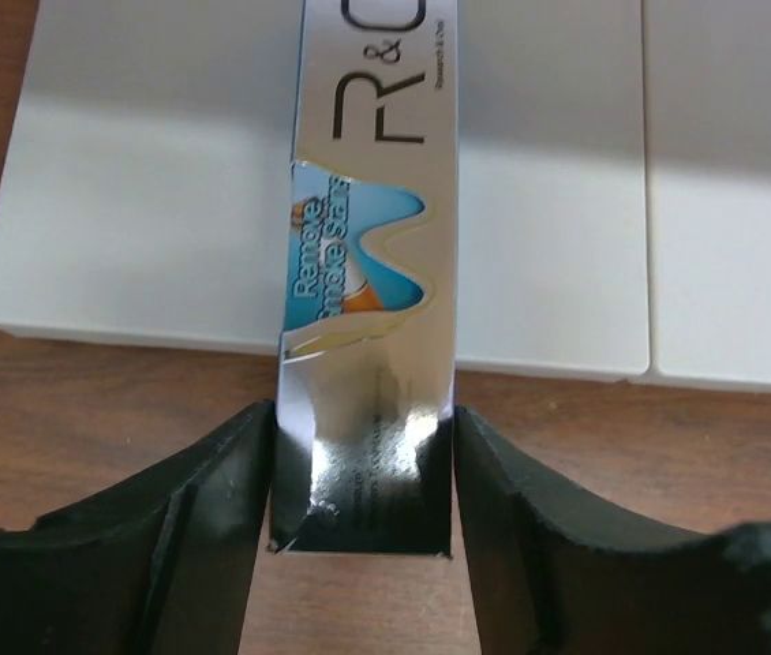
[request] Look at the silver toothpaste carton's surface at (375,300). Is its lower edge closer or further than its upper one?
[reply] closer
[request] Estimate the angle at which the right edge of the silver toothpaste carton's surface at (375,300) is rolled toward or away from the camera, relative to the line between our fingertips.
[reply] away by 1°
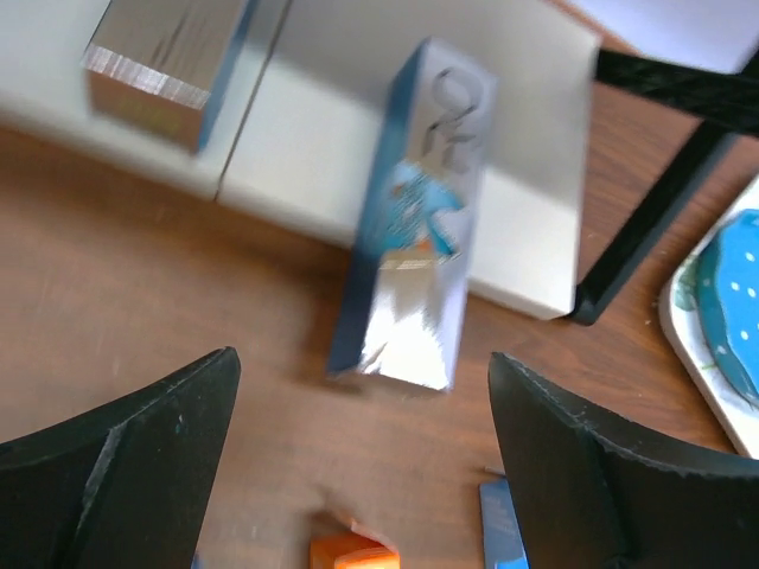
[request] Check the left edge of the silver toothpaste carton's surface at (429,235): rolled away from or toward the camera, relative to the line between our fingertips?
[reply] toward
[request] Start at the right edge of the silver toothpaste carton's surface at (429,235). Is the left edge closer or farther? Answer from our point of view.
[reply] closer
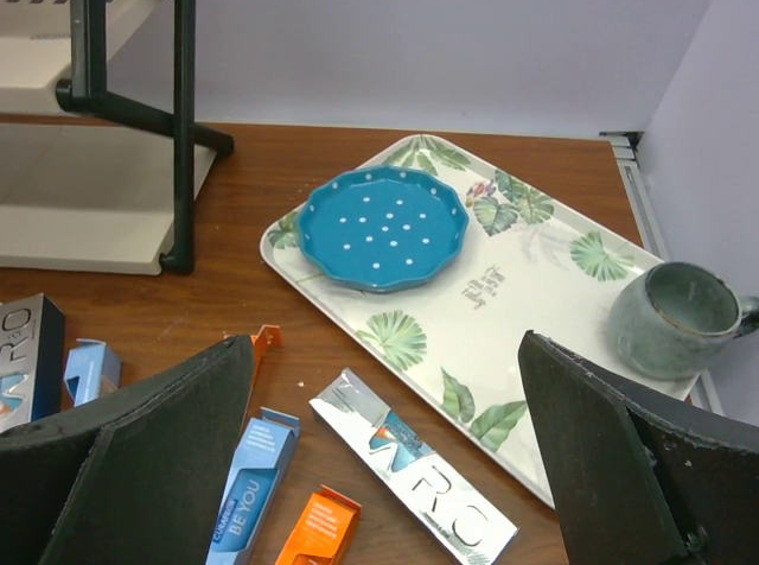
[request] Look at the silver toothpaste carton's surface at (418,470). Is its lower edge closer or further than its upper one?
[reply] closer
